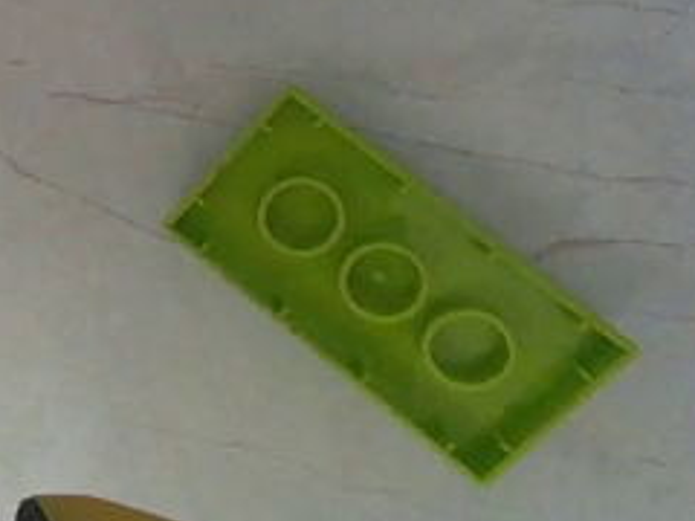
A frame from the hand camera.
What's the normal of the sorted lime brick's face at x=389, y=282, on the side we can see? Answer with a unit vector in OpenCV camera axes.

(0.14, 0.15, -0.98)

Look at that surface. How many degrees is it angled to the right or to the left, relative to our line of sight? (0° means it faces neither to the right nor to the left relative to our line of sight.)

10° right.

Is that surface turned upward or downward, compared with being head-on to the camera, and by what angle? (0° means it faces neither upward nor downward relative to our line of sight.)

9° down.

